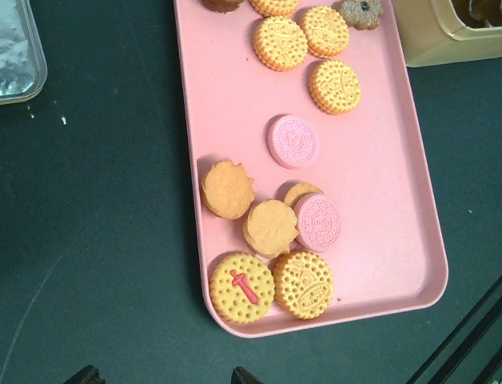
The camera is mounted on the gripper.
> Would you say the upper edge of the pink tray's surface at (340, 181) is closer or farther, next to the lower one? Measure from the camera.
Farther
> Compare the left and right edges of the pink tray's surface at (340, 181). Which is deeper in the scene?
Right
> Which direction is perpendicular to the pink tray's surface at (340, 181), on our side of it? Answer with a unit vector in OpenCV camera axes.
x=0.48, y=-0.18, z=-0.86
